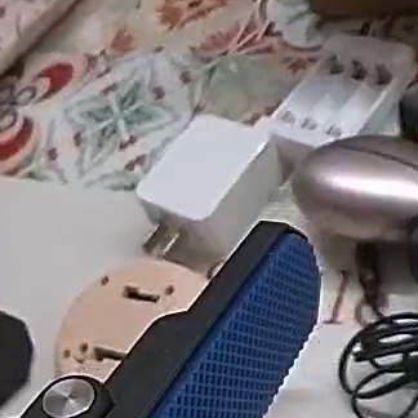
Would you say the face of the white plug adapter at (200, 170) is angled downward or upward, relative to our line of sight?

Upward.

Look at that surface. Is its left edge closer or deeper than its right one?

Deeper.

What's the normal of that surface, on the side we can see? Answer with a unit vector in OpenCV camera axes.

(-0.36, -0.66, -0.66)

